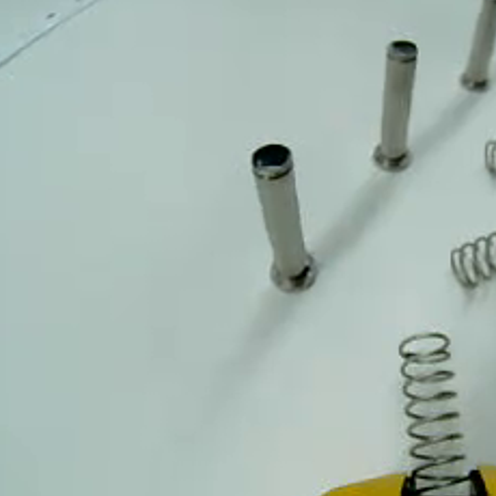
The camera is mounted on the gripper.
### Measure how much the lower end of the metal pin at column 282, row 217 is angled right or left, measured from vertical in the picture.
11° right

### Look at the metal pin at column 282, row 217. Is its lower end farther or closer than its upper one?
farther

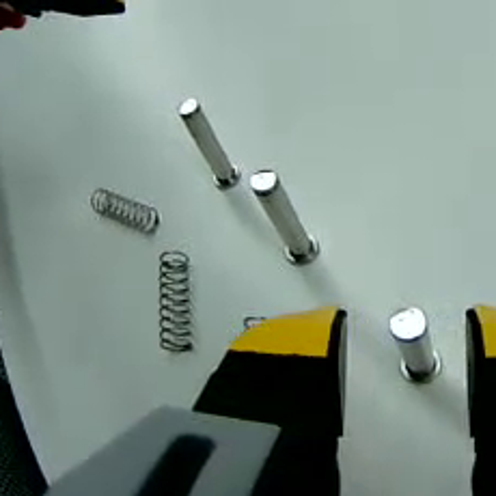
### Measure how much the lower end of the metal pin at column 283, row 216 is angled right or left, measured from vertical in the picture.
29° right

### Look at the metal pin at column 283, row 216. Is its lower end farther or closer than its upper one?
farther

